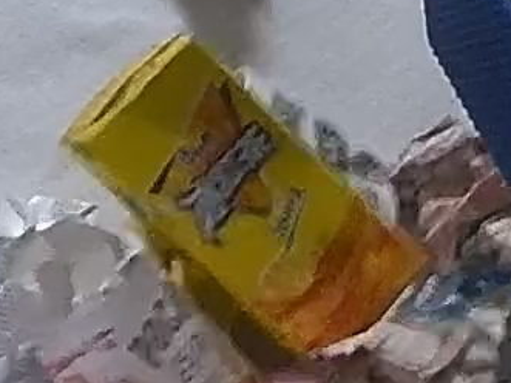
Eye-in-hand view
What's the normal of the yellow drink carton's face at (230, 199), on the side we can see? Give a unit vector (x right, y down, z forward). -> (0.41, 0.09, -0.91)
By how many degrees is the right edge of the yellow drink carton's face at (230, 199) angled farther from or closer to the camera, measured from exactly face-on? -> farther from the camera by 23 degrees
